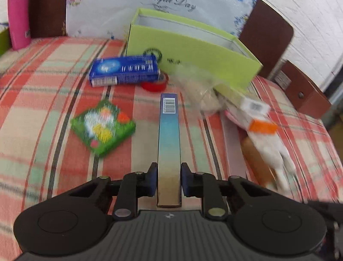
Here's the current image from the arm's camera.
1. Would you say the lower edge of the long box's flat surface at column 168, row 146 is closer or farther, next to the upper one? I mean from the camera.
closer
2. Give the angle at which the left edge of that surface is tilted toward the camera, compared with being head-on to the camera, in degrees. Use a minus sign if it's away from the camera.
2
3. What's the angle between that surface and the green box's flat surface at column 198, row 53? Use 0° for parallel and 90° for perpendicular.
86°
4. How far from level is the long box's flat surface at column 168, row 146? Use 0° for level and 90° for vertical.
15°
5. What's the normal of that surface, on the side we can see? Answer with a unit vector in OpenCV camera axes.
(0.05, -0.61, -0.79)
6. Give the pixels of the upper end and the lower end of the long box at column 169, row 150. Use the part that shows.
column 169, row 93 and column 169, row 207
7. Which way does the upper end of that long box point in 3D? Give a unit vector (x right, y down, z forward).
(-0.01, -0.80, 0.60)
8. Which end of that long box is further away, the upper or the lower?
upper
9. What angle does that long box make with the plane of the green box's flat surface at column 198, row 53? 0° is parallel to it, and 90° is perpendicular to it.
85°
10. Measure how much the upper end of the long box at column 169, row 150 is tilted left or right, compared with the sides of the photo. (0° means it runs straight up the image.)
0°
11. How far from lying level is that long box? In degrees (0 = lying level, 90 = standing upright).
1°
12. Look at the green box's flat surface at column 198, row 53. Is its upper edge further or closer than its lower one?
closer
